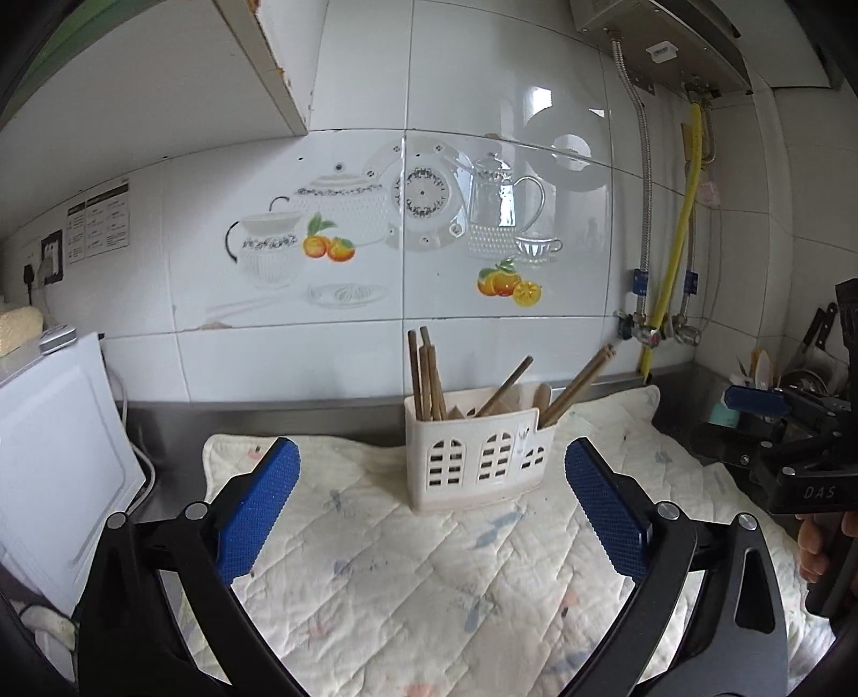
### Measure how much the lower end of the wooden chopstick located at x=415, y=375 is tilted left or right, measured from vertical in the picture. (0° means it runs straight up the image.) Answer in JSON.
{"direction": "right", "degrees": 5}

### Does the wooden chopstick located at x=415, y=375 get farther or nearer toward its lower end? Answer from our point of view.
Farther.

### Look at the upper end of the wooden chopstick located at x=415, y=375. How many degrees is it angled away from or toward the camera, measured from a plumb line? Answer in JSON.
{"direction": "toward", "degrees": 17}

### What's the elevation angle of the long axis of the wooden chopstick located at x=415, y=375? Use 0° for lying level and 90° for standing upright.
73 deg.

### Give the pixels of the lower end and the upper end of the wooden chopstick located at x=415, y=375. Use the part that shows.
x=420, y=420 and x=411, y=330

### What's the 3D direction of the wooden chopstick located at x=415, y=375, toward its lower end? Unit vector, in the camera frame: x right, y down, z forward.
[0.05, 0.81, 0.58]

